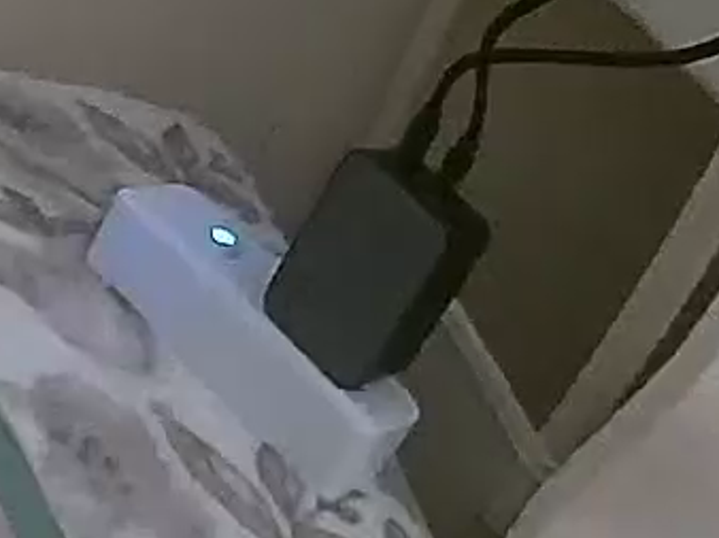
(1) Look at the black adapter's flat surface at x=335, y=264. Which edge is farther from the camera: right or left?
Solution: The left edge
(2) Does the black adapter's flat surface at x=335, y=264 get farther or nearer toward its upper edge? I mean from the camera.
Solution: Nearer
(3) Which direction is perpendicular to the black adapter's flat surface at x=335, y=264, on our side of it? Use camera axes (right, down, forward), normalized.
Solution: [-0.43, 0.13, -0.89]
